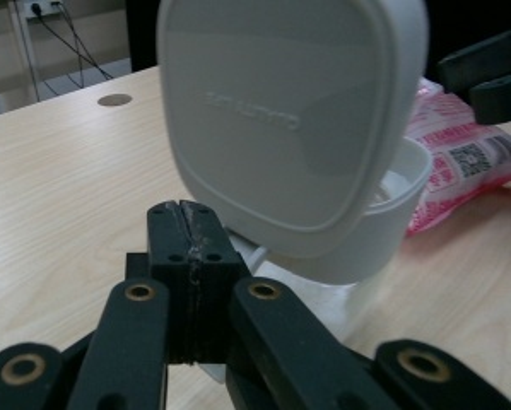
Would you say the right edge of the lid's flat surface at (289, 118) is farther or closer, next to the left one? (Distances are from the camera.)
closer
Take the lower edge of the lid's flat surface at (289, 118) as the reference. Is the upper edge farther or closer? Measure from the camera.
closer
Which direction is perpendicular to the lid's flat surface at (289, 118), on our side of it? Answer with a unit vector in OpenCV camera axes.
(-0.58, 0.44, -0.69)
